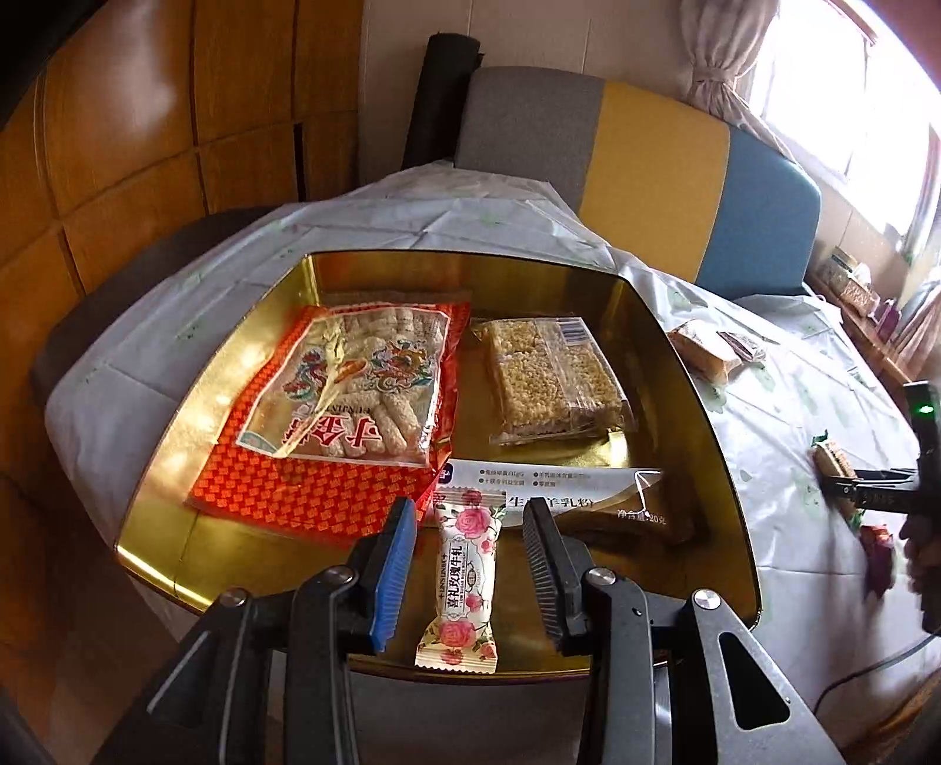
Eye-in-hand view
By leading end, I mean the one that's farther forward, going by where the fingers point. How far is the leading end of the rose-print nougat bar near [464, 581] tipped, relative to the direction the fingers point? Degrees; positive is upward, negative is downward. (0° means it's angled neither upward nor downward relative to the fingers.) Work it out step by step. Ends: upper [471, 488]; lower [456, 672]
Axis, lower to upper (right, down, forward): [0.07, -0.78, 0.62]
Fingers: [-0.02, -0.19, 0.98]
Result: 41
